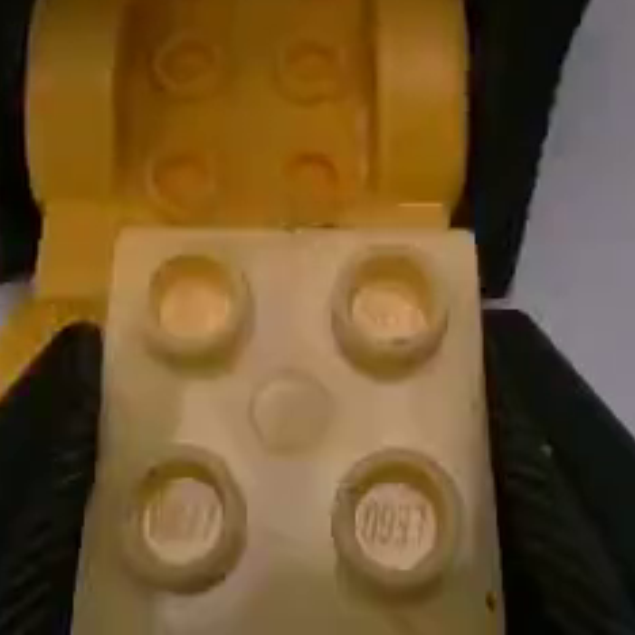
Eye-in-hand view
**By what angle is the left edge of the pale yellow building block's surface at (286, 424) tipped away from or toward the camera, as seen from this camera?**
Away by 2°

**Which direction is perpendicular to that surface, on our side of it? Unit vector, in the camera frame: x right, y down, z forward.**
x=0.00, y=-0.20, z=-0.98

